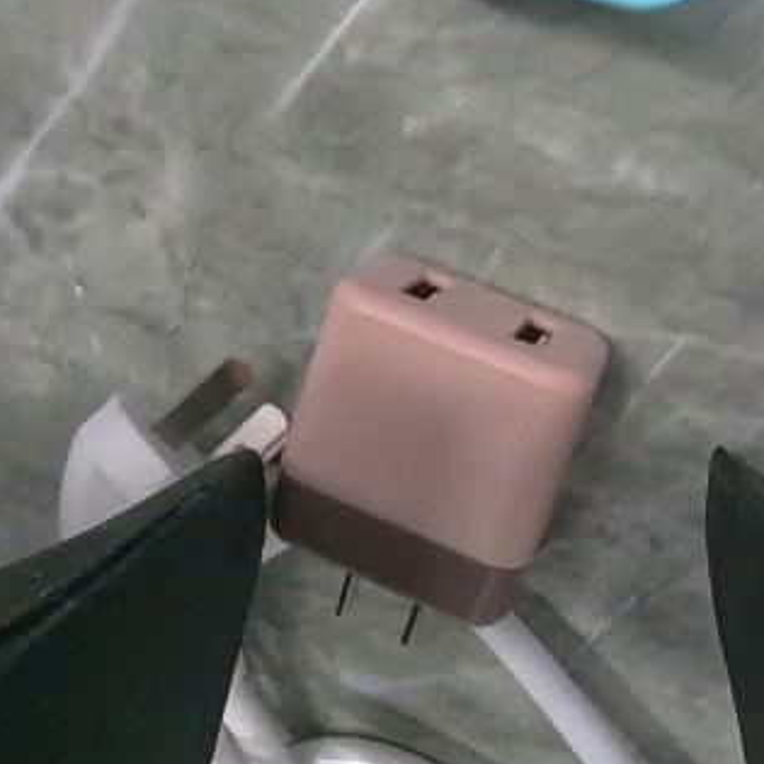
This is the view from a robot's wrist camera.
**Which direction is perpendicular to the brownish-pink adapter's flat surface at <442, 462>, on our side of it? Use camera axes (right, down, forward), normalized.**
(-0.36, 0.29, -0.89)

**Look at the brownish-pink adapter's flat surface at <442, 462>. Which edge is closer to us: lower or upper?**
the upper edge

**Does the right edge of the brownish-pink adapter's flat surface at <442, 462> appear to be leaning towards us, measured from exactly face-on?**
yes

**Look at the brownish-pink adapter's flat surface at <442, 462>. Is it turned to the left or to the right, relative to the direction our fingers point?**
to the left

